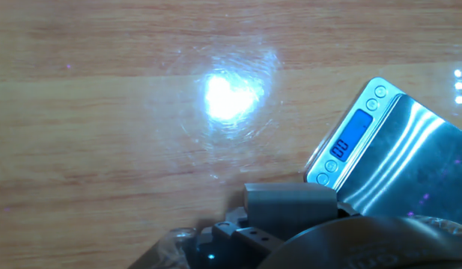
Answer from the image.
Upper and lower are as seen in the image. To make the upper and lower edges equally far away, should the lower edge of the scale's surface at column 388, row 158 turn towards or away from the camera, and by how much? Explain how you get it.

Normal (right, down, forward): x=-0.04, y=-0.06, z=-1.00
Result: 0 degrees.

